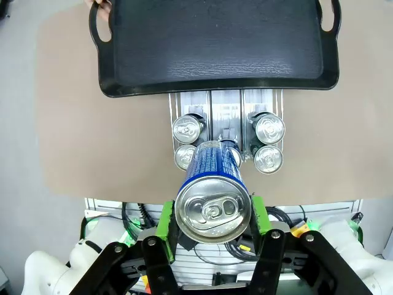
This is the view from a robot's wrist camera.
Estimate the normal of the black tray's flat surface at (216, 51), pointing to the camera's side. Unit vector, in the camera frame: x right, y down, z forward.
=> [-0.12, 0.24, -0.96]
